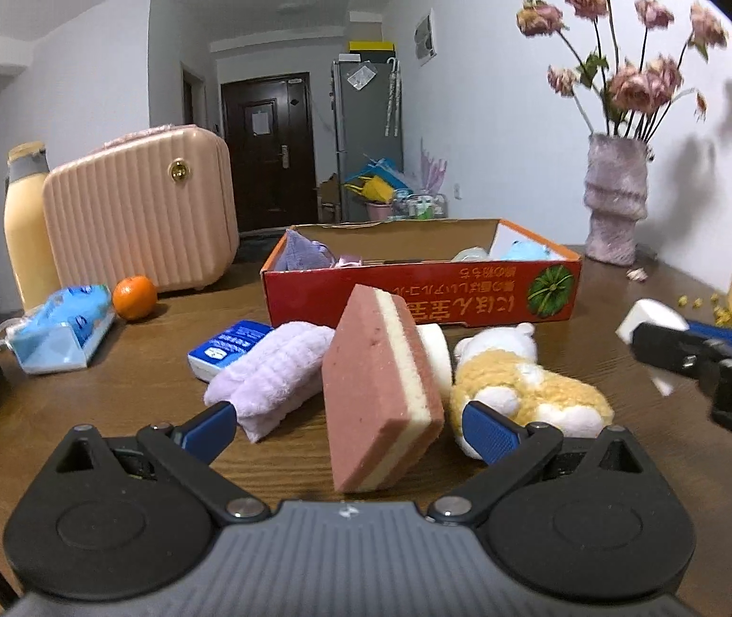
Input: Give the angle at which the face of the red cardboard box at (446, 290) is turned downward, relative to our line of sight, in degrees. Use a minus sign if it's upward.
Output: 25
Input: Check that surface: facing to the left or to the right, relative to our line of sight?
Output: To the right
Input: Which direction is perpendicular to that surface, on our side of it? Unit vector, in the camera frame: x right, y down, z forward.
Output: (0.07, 0.45, -0.89)
